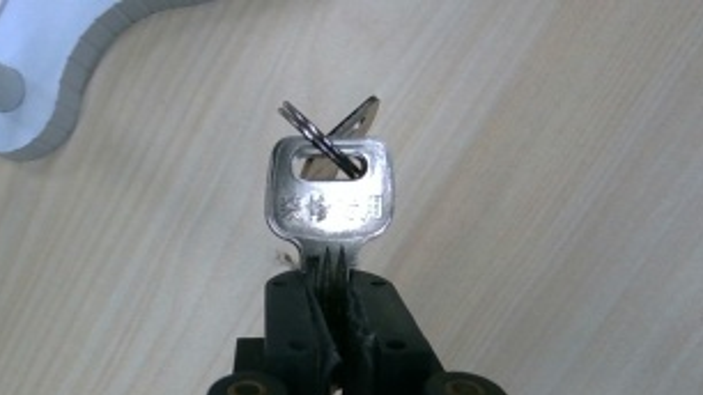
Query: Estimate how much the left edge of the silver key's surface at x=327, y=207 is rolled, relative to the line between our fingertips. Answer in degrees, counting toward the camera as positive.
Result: -4
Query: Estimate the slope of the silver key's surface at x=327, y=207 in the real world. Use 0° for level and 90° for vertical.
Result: 7°.
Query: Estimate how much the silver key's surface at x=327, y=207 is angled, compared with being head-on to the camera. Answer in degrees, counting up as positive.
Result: 3
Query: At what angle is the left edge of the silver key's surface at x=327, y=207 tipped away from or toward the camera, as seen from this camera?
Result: 1° toward the camera.
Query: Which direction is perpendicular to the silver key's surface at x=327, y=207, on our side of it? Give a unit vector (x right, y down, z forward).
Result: x=0.06, y=-0.07, z=-1.00
